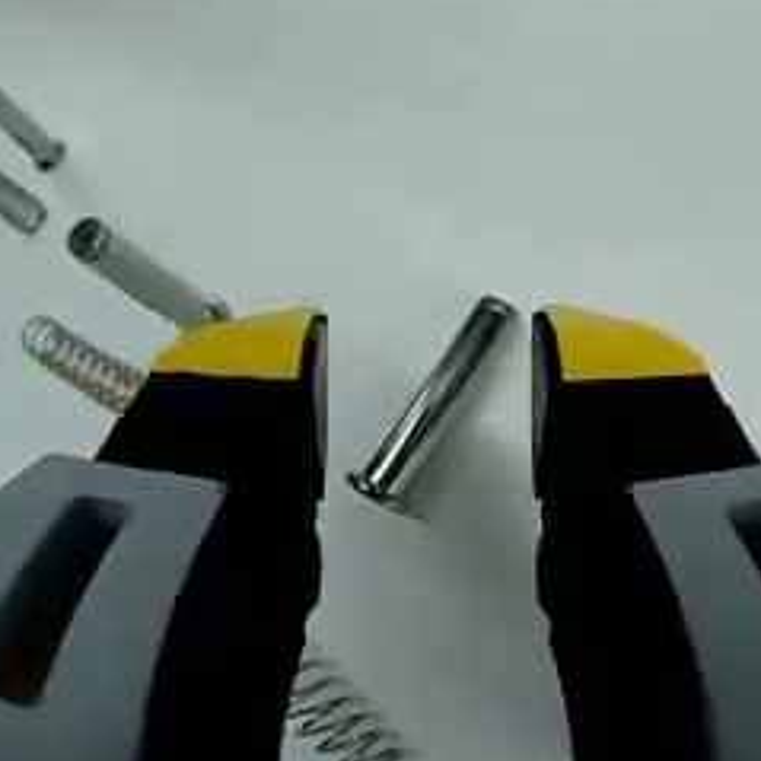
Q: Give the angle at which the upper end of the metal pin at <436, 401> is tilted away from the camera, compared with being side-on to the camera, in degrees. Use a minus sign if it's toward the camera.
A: 6
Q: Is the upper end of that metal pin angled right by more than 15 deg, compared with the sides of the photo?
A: yes
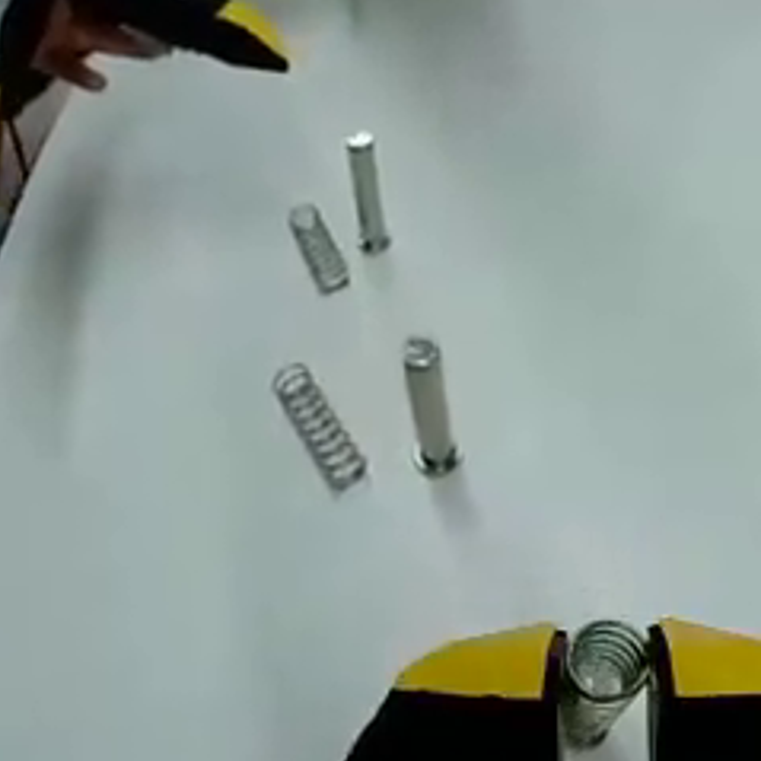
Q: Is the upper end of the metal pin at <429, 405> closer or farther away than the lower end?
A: closer
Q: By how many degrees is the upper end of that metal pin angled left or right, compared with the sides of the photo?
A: left by 9 deg
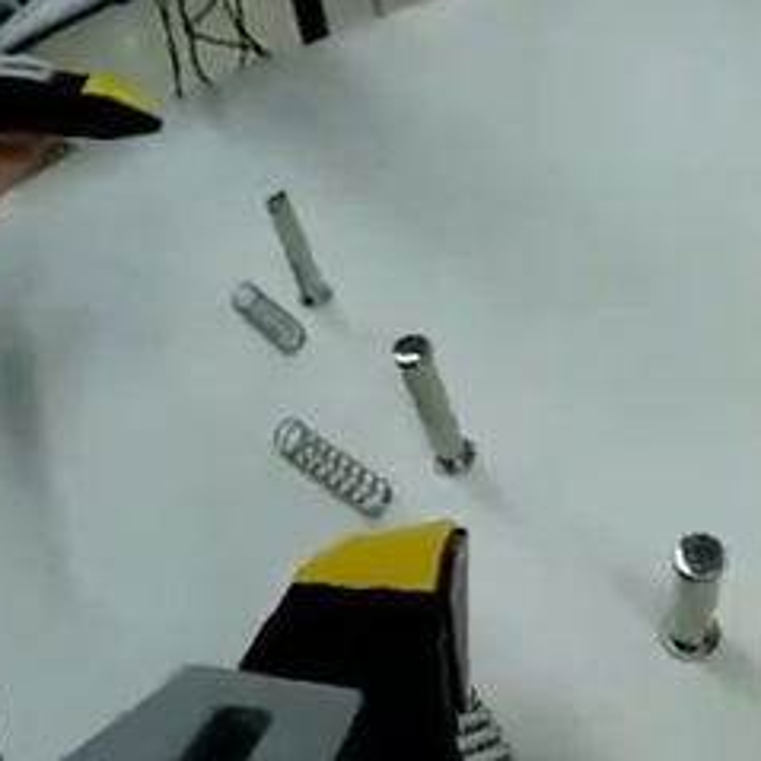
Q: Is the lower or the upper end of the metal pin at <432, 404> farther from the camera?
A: lower
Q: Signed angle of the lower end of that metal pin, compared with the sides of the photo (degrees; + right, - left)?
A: 23
